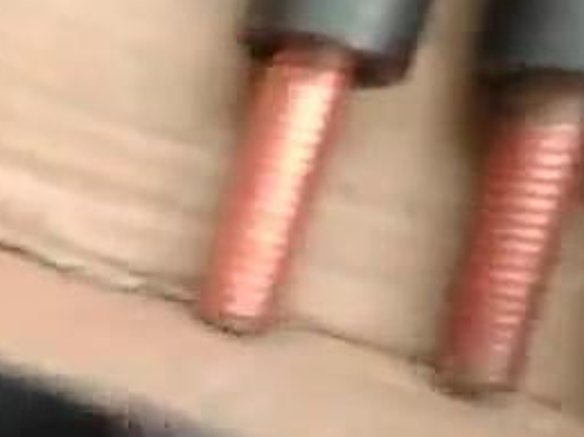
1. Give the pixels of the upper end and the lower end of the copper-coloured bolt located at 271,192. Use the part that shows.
315,43 and 229,331
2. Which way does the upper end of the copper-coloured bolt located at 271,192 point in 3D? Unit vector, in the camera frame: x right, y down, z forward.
[0.27, -0.95, 0.14]
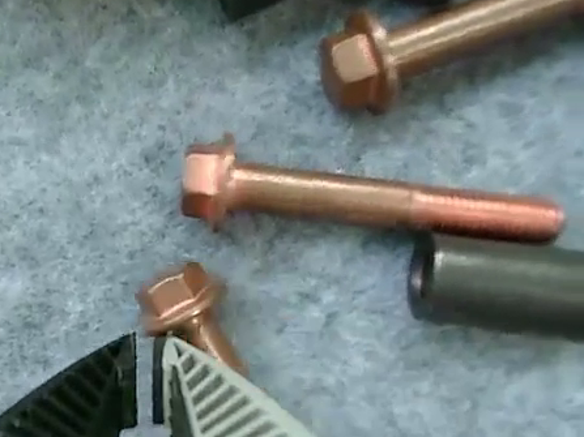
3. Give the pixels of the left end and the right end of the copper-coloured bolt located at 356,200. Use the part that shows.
183,178 and 563,226
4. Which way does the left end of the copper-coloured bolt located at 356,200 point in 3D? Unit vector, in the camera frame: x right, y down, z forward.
[-0.98, -0.14, -0.16]
